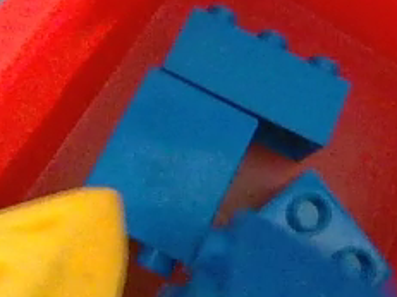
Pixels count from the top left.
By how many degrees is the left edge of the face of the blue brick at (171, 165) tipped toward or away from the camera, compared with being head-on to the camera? toward by 1 deg
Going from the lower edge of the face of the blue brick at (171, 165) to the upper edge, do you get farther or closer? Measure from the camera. farther
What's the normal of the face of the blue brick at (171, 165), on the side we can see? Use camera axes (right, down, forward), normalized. (0.06, -0.18, -0.98)
